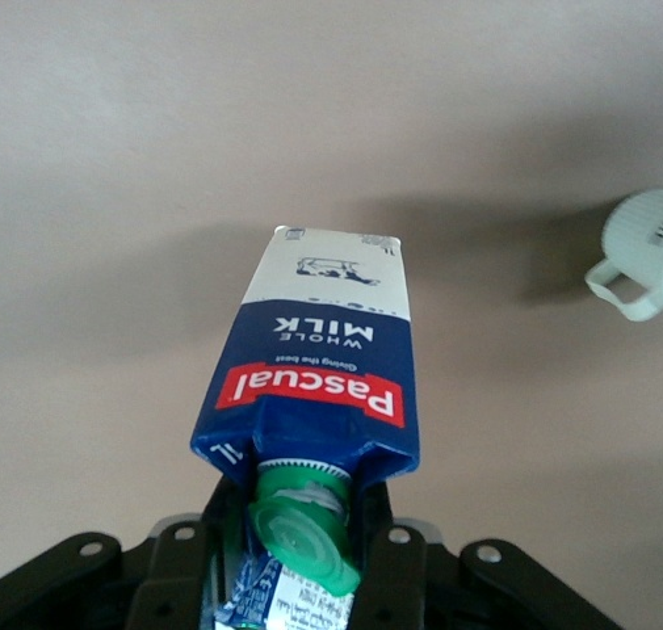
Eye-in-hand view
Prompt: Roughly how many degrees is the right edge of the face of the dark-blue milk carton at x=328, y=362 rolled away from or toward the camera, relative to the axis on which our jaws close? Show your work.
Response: Normal (right, down, forward): (0.03, -0.83, -0.55)
Line between the fingertips: (1.00, -0.02, -0.01)
Result: 3° away from the camera

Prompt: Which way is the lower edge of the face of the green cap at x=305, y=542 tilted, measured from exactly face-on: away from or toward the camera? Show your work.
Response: Normal (right, down, forward): (-0.37, 0.29, -0.88)
Result: away from the camera

